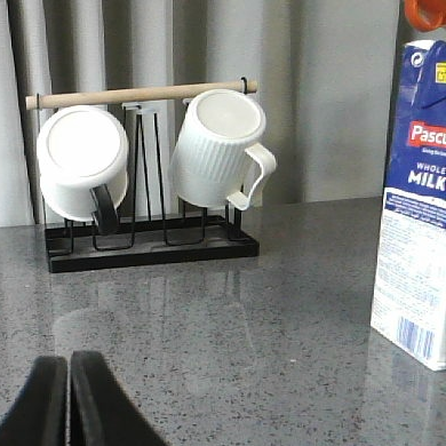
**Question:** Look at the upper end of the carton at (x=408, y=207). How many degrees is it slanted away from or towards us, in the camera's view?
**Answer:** towards by 6 deg

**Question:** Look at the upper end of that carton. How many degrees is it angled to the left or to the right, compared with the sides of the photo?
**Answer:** right by 3 deg

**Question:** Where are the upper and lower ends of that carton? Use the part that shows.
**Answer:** (x=417, y=41) and (x=400, y=365)

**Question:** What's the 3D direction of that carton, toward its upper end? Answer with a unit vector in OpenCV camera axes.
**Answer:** [-0.01, -0.99, -0.12]

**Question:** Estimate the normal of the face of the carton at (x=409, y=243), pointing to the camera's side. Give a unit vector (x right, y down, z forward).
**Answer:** [-0.94, 0.04, -0.33]

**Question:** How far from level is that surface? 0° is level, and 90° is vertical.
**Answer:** 88 deg

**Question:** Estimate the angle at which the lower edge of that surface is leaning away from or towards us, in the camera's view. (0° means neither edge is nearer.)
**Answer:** away by 5 deg

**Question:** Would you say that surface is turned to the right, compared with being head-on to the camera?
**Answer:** no

